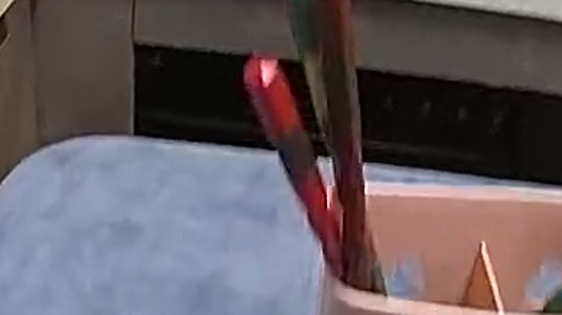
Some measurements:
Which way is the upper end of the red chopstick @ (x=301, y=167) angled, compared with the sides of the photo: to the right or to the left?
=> left
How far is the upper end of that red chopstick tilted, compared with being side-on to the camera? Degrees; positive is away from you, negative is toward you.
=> -50
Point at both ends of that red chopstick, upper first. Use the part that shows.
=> (x=255, y=56) and (x=346, y=277)
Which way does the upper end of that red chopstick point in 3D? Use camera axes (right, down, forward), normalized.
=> [-0.27, -0.61, -0.74]
